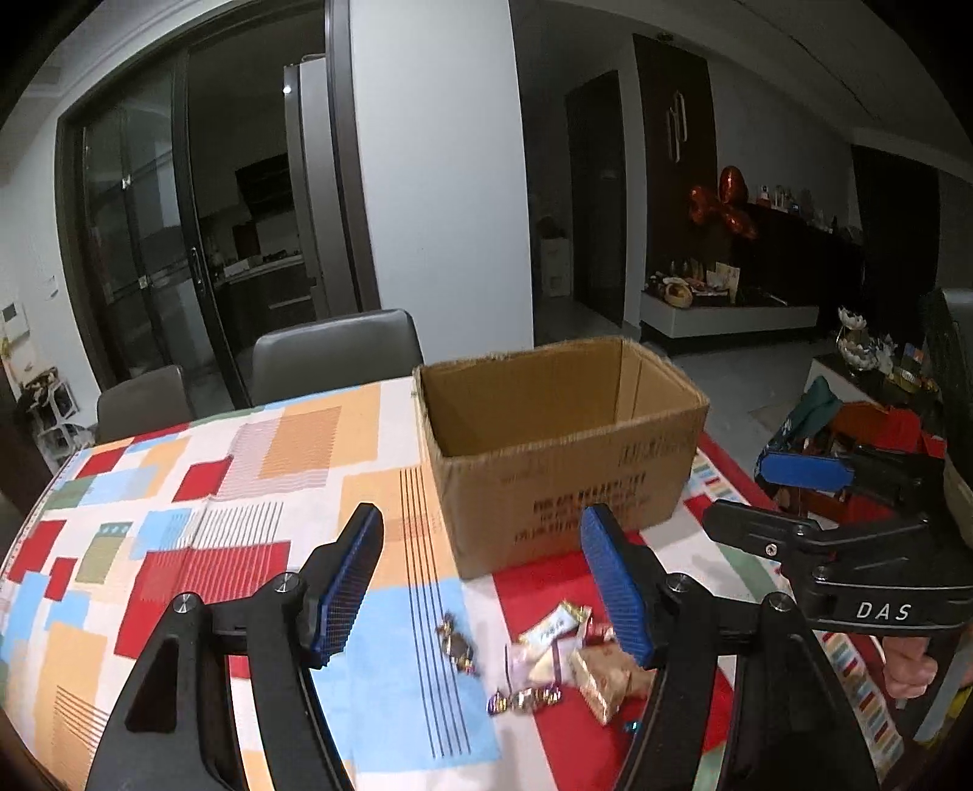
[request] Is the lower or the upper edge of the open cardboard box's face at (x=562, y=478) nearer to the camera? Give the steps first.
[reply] Normal (right, down, forward): x=0.23, y=0.51, z=-0.83
Result: Upper
